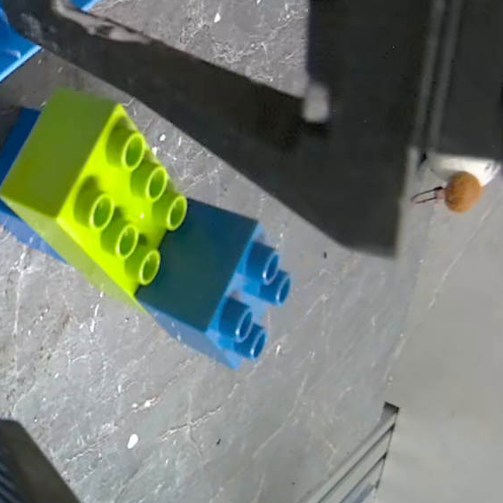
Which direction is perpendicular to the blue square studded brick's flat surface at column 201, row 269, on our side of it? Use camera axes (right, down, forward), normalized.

(-0.09, -0.31, -0.94)

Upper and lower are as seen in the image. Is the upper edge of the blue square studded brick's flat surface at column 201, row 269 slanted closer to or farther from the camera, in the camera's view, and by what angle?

17° farther

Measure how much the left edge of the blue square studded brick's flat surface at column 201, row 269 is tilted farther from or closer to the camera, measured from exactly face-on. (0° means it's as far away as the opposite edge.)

9° farther

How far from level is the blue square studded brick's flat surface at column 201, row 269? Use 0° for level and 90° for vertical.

83°

